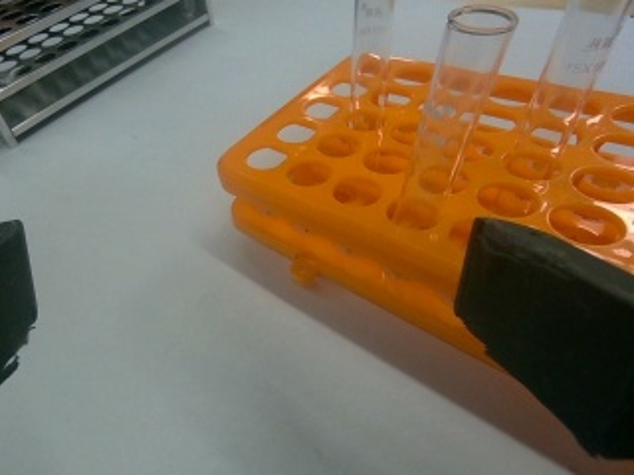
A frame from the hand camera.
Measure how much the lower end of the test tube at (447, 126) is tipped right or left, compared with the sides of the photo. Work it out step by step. Ends: lower (412, 228); upper (487, 5)
Result: left by 19 degrees
